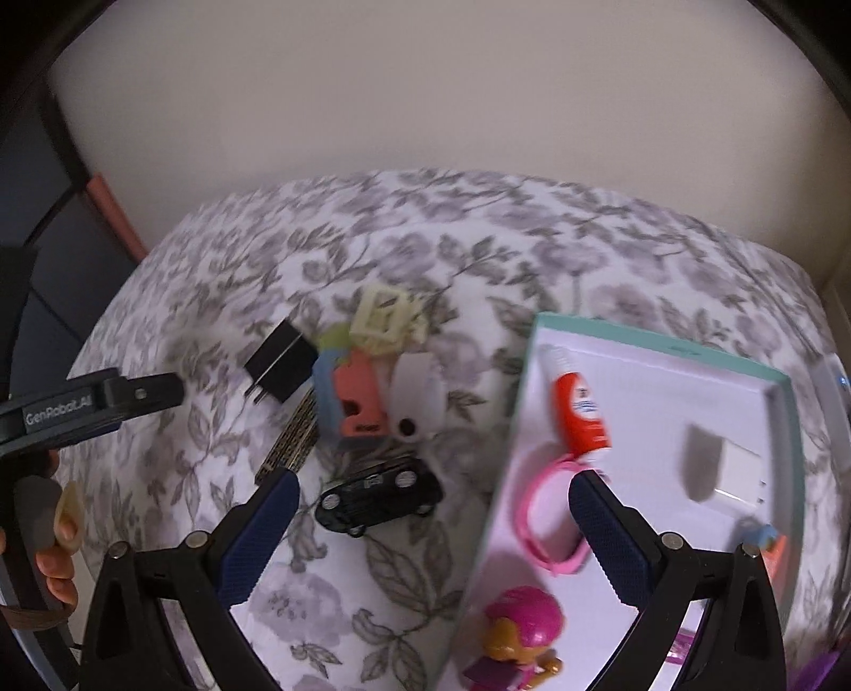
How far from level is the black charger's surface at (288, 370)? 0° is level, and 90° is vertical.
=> 89 degrees
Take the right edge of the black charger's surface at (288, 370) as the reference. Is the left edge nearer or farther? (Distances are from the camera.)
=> Nearer
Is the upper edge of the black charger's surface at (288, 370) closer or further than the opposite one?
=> Closer
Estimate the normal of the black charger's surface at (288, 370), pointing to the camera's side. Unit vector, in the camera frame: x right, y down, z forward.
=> (0.66, 0.52, -0.54)
